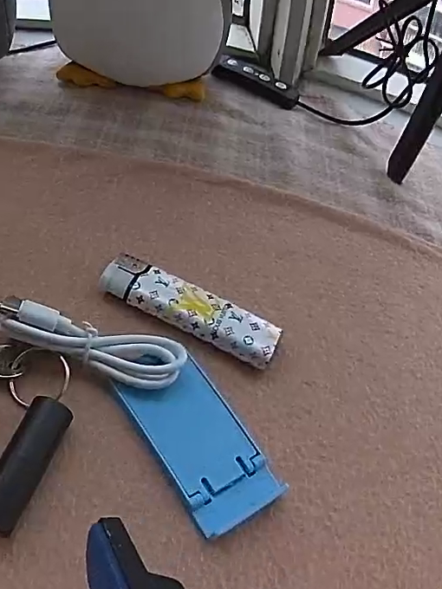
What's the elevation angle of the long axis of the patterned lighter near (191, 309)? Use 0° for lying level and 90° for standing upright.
0°
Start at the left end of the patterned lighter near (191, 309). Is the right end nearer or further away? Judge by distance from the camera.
nearer
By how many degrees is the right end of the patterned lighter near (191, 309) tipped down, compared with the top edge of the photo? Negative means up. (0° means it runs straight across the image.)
28
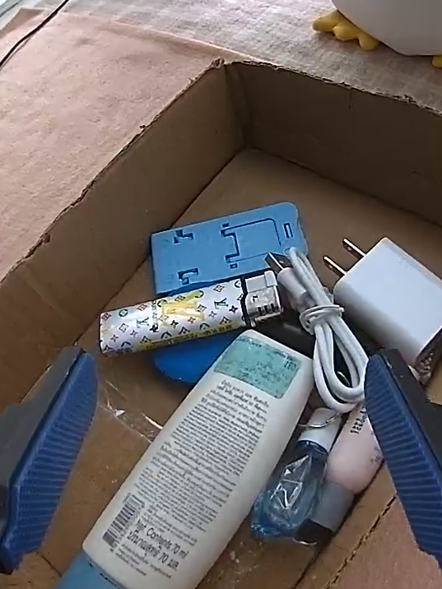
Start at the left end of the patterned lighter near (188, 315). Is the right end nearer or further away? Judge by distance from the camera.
nearer
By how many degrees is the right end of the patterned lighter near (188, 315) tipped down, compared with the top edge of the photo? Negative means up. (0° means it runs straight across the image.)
-14
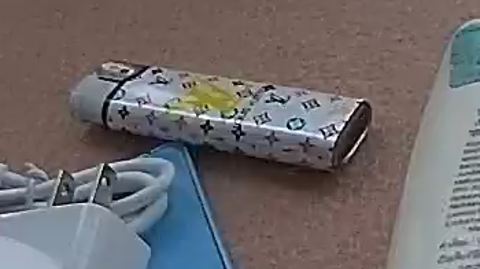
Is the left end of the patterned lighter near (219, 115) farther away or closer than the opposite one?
farther away
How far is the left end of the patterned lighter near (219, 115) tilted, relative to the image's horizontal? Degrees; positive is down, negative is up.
-11
